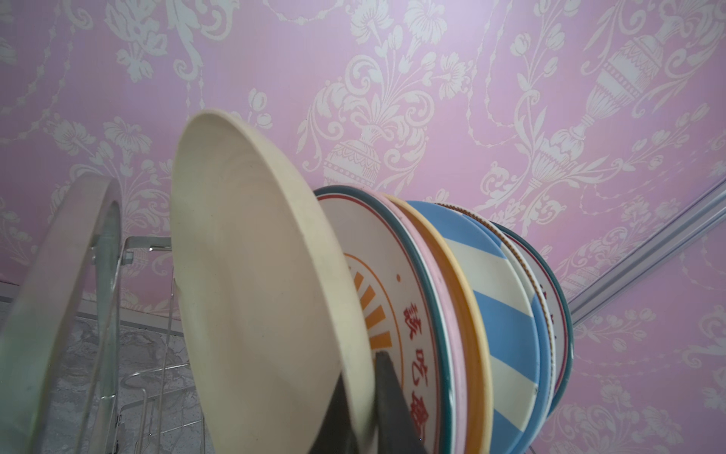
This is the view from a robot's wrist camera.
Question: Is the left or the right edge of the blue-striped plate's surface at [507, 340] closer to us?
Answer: Right.

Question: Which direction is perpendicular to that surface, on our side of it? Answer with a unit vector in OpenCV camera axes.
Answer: (-0.68, -0.16, -0.72)

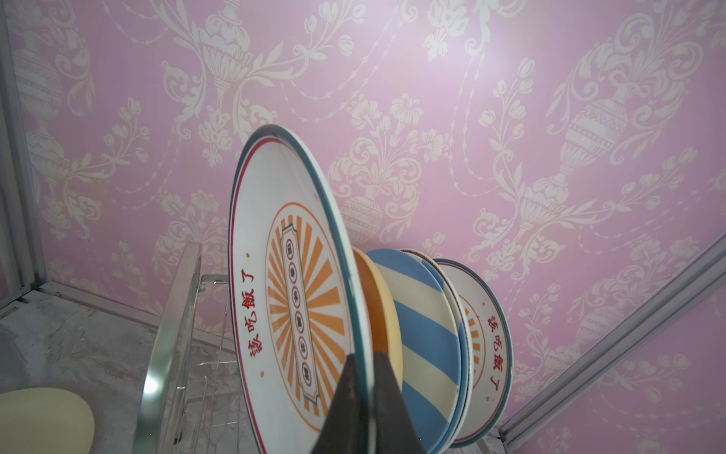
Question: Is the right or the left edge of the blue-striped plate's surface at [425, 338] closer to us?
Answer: Right.

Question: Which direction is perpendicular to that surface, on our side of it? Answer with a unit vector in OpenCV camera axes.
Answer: (-0.79, -0.20, -0.58)

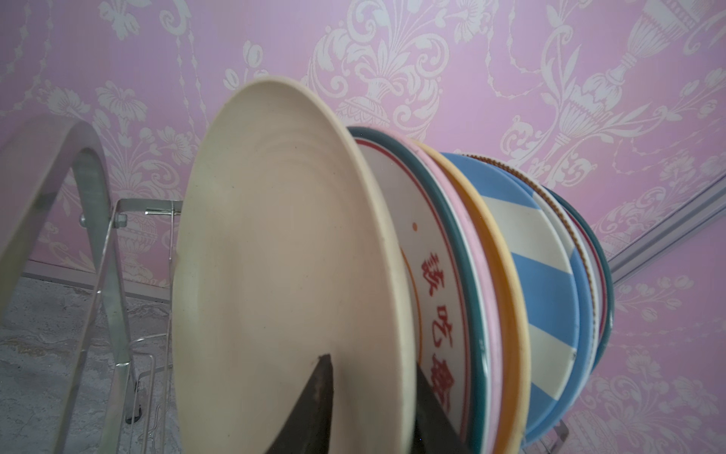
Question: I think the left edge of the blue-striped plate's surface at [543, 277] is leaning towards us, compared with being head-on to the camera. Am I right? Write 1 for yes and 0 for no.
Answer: 0

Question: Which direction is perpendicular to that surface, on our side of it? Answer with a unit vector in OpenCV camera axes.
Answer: (-0.73, -0.07, -0.68)

